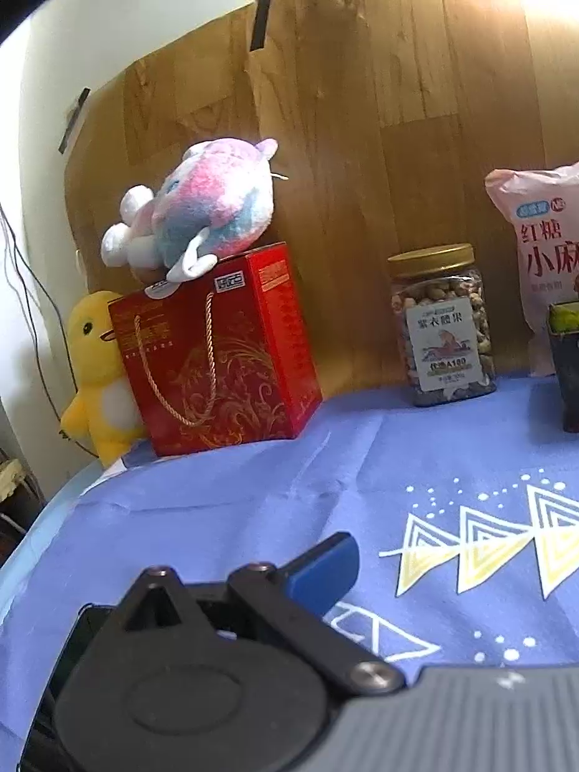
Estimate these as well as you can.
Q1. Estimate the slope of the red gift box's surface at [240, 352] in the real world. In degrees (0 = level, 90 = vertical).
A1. 90 deg.

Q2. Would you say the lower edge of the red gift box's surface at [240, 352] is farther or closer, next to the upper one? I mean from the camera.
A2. Farther.

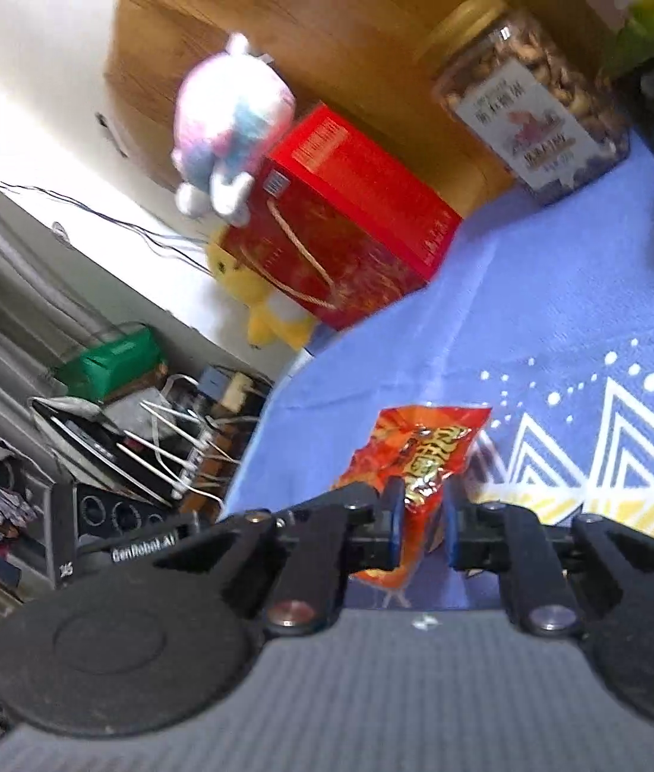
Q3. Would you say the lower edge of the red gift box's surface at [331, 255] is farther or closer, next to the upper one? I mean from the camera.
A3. Farther.

